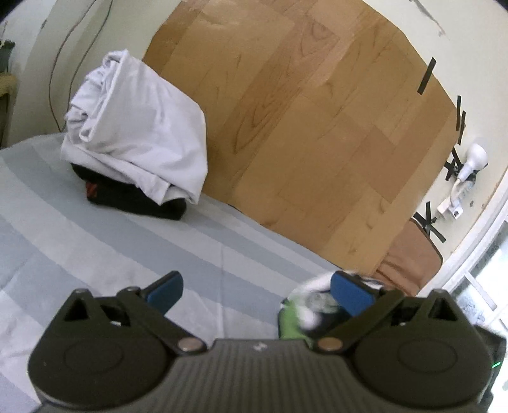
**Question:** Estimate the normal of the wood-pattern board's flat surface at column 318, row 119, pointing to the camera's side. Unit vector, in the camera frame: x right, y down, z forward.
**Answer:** (0.04, 0.41, -0.91)

